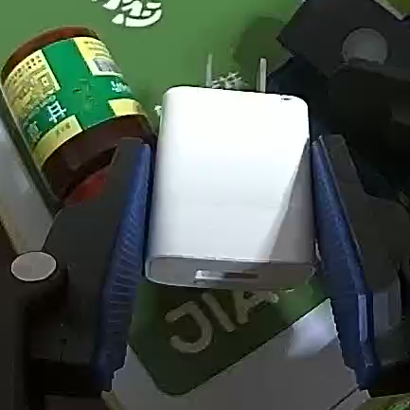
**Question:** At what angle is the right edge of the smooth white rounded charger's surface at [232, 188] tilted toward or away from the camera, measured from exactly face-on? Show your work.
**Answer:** Normal (right, down, forward): [0.10, -0.37, -0.92]
Result: Away from the camera by 9°

